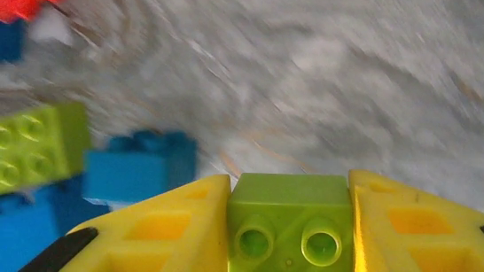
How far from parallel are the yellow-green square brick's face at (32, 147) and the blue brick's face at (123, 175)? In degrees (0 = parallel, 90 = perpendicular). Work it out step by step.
Normal (right, down, forward): (-0.18, 0.12, -0.98)
Other normal: (-0.24, 0.14, -0.96)
Result: 4 degrees.

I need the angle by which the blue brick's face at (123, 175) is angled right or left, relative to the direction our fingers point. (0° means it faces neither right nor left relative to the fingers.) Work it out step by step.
Normal (right, down, forward): (-0.24, 0.14, -0.96)
Fingers: (0.10, -0.61, 0.79)
Result: Left by 8 degrees.

